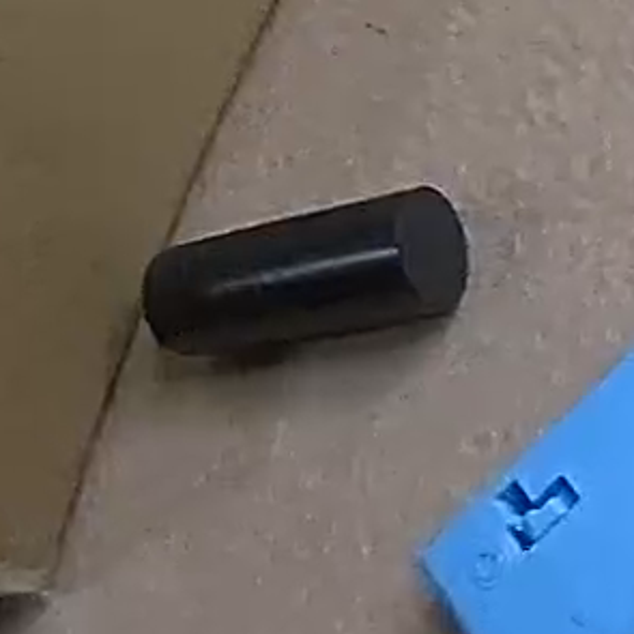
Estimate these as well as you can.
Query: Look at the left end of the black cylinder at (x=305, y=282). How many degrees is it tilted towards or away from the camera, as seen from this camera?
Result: away by 38 deg
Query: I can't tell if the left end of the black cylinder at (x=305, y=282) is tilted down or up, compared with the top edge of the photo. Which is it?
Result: down
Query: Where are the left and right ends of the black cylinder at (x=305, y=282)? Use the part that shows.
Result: (x=144, y=322) and (x=468, y=242)
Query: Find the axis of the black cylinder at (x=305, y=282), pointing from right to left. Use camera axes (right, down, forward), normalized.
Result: x=-0.78, y=0.17, z=0.61
